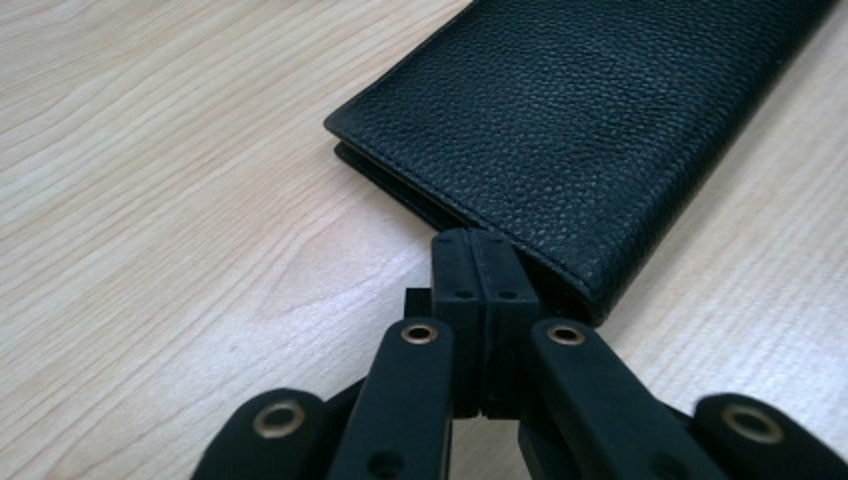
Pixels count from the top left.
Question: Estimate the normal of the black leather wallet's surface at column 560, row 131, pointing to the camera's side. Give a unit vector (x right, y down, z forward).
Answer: (-0.11, -0.47, -0.88)

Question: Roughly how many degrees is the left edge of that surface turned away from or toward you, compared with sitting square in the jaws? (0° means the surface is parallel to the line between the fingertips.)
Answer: 6° away from me

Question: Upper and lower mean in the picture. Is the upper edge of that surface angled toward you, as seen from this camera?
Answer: no

